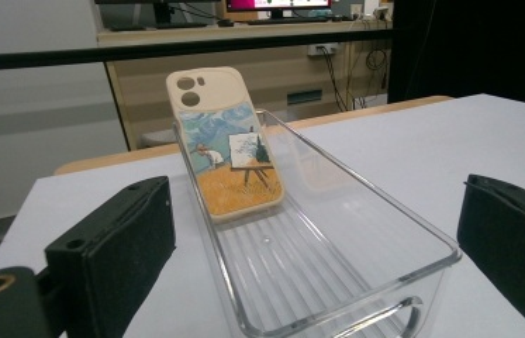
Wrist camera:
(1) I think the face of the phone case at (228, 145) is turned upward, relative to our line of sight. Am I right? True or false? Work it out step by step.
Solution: Normal (right, down, forward): (0.20, -0.44, -0.88)
Result: True.
